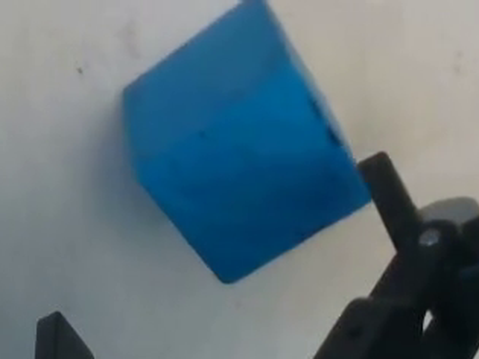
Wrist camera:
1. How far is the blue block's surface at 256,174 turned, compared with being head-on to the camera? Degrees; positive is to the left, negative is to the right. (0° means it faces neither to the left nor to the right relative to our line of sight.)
-12
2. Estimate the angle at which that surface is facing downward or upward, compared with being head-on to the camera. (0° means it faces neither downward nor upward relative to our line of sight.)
down by 29°
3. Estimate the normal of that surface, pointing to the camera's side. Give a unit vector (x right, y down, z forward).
[0.16, 0.48, -0.86]
